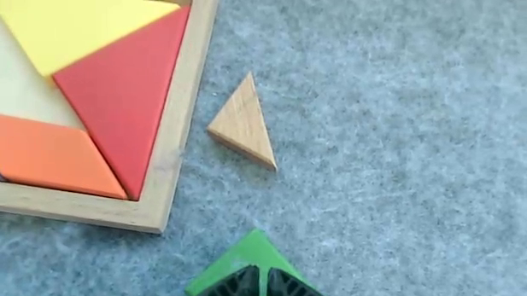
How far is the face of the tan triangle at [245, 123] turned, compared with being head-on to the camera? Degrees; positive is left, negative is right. 4
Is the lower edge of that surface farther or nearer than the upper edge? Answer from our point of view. Nearer
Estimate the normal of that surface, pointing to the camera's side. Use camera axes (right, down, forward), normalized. x=-0.02, y=-0.42, z=-0.91
